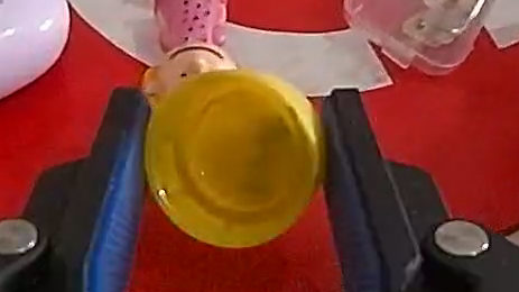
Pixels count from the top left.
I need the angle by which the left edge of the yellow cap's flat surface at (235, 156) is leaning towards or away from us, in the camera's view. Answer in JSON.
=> {"direction": "away", "degrees": 7}
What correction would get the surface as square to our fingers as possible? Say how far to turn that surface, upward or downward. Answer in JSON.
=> {"turn": "down", "degrees": 17}
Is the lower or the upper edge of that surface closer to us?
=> Upper
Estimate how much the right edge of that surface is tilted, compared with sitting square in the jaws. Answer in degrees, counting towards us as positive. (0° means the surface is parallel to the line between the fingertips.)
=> 8
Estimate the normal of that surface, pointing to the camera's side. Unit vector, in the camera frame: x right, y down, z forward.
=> (-0.08, 0.27, -0.96)
